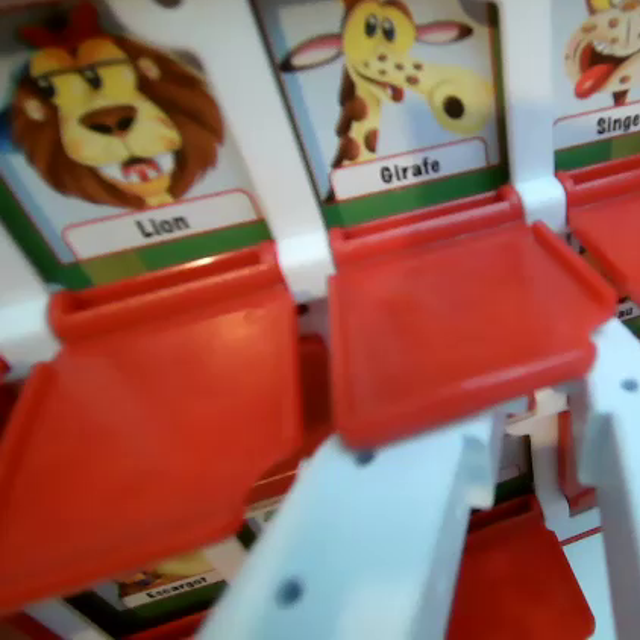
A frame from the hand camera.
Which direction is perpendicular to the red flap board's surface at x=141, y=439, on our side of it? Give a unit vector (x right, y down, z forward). x=-0.29, y=-0.73, z=-0.62
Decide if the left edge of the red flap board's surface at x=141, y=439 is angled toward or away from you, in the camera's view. away
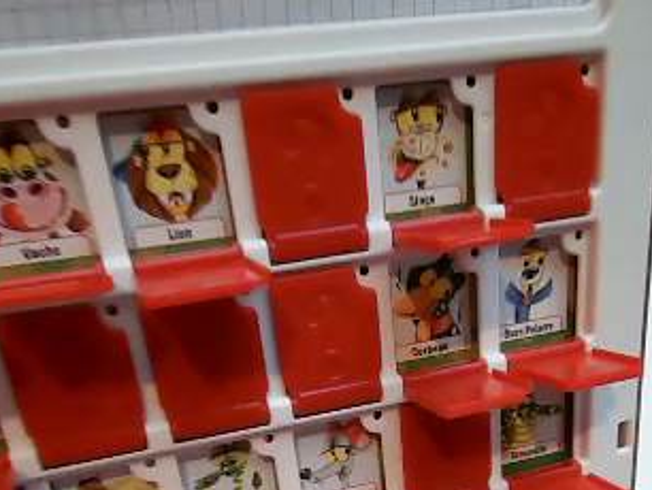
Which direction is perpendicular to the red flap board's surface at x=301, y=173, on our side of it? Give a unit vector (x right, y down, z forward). x=0.29, y=0.10, z=-0.95
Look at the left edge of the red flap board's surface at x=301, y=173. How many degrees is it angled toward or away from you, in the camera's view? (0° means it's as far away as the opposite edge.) toward by 15°
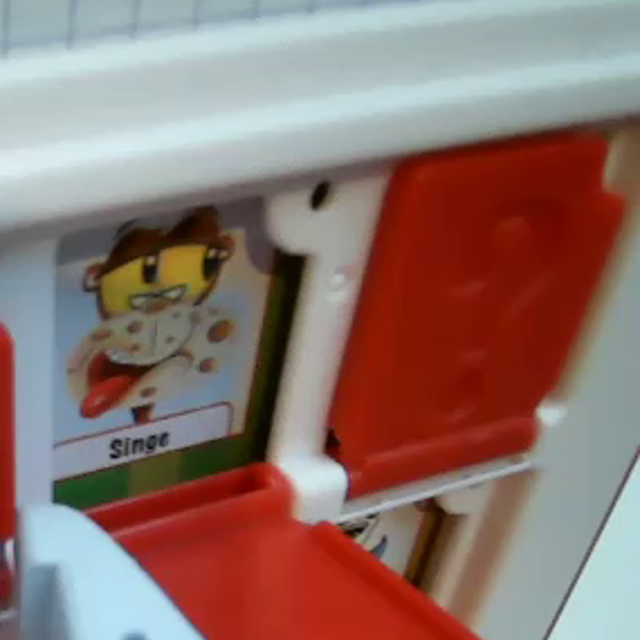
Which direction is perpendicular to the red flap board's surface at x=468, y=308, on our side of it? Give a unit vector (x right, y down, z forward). x=0.61, y=0.40, z=-0.68
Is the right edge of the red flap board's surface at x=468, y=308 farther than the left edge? yes
